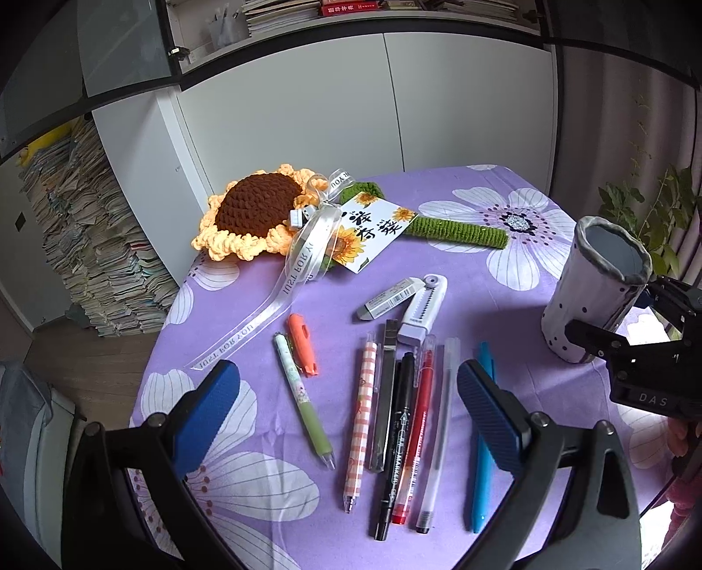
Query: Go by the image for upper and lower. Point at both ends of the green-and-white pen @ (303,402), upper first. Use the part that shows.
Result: (277,332) and (333,469)
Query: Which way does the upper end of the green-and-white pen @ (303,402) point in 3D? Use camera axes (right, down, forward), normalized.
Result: (-0.42, -0.58, 0.70)
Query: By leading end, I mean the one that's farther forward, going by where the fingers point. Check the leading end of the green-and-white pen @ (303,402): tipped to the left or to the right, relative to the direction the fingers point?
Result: Left.
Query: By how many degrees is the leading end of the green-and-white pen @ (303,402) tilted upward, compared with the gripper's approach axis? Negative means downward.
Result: 24
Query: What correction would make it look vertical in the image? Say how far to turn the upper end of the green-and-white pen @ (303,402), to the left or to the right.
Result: Turn it right by 22 deg.
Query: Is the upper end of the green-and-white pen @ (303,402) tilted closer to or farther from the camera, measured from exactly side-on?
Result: Farther.
